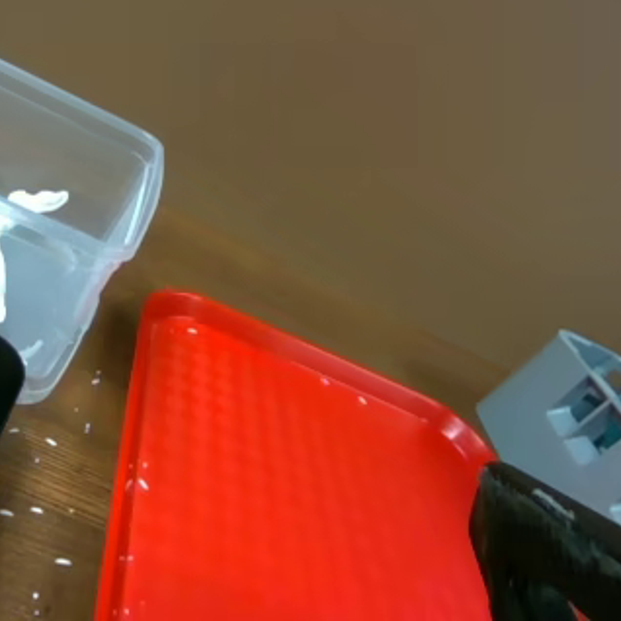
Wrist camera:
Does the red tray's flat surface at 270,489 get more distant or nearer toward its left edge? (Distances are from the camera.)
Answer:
nearer
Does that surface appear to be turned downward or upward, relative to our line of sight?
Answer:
upward
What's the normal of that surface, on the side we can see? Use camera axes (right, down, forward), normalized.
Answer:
x=0.52, y=-0.75, z=-0.41
